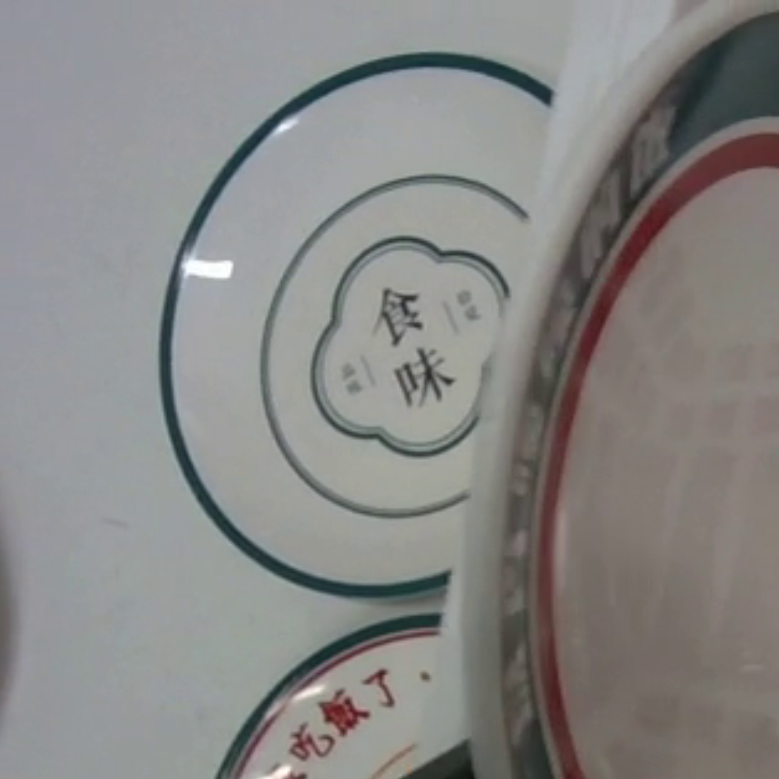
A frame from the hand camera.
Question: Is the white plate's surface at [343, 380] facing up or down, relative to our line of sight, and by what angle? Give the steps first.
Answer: Normal (right, down, forward): (-0.57, -0.24, -0.78)
Result: 18 degrees up

